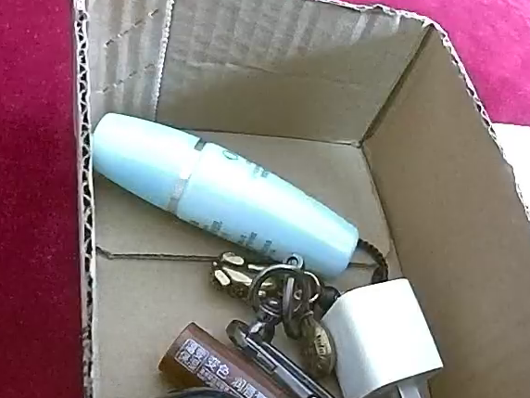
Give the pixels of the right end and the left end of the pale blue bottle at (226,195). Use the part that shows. (356,264) and (92,135)
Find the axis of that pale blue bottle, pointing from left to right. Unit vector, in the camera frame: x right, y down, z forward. (0.89, 0.44, 0.11)
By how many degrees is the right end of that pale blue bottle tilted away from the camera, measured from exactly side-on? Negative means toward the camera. 3
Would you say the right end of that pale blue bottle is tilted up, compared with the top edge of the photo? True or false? False
